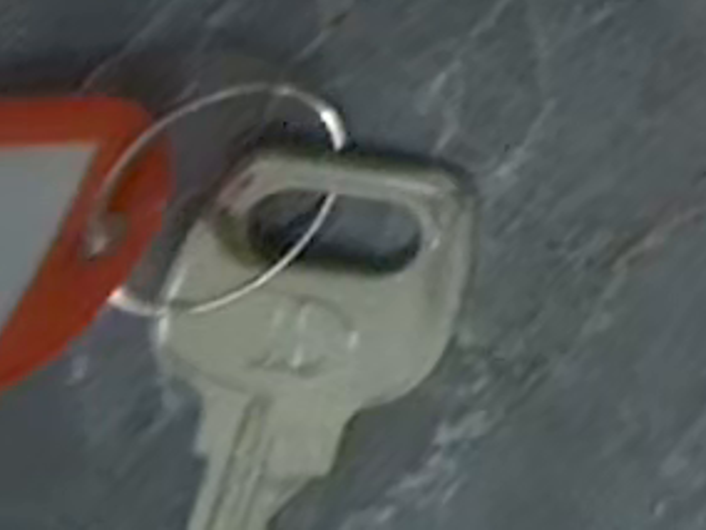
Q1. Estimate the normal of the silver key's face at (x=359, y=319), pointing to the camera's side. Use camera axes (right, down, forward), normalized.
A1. [-0.39, 0.43, -0.81]

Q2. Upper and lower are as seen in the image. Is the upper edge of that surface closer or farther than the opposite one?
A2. closer

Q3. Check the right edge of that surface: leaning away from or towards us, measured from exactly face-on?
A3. towards

